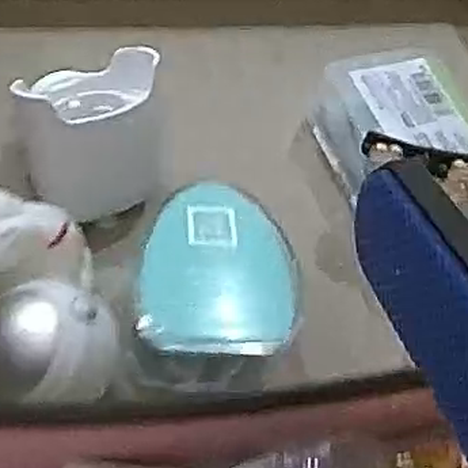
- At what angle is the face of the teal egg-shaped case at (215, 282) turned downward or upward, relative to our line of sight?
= up by 30 degrees
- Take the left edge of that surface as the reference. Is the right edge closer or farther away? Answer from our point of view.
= farther away
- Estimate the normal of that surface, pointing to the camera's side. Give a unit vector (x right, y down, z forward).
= [0.20, -0.55, -0.81]
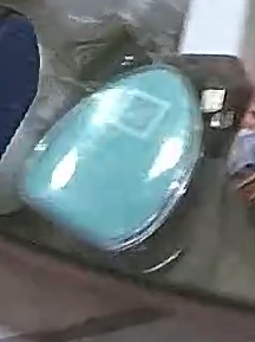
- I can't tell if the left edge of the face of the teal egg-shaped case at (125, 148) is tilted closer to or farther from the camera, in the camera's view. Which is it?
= farther
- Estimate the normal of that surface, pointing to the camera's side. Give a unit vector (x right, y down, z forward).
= [-0.33, -0.41, -0.85]
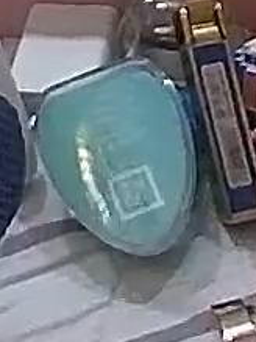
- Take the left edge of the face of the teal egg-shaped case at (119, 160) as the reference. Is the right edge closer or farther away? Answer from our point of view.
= closer
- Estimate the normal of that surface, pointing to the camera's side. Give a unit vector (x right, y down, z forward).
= [-0.24, -0.32, -0.92]
